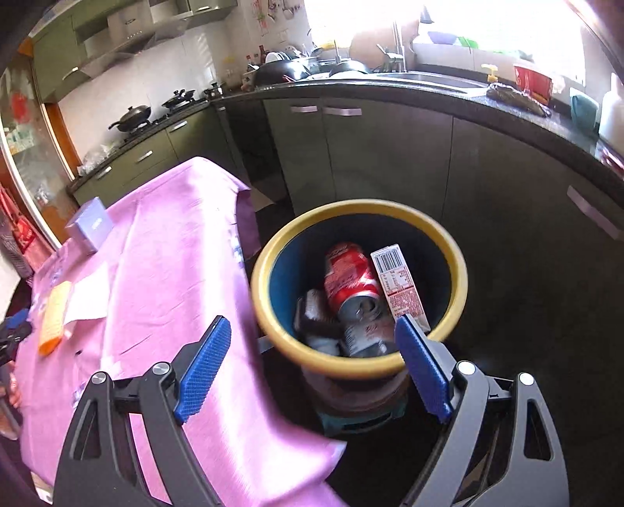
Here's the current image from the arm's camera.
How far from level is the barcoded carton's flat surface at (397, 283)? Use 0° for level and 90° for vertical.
27°.
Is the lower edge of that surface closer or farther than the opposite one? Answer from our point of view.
Closer.
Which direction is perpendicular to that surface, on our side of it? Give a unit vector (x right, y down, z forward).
(-0.28, -0.29, -0.91)
